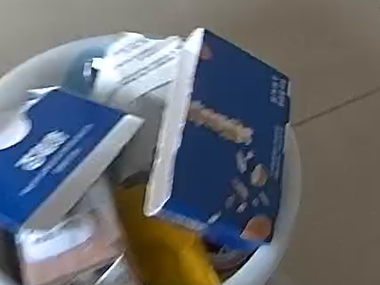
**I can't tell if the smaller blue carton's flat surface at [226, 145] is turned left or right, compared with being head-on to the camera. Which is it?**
right

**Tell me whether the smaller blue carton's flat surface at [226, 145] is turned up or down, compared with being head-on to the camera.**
up

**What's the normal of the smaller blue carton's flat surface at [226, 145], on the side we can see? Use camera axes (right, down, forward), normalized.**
x=0.53, y=-0.30, z=-0.79

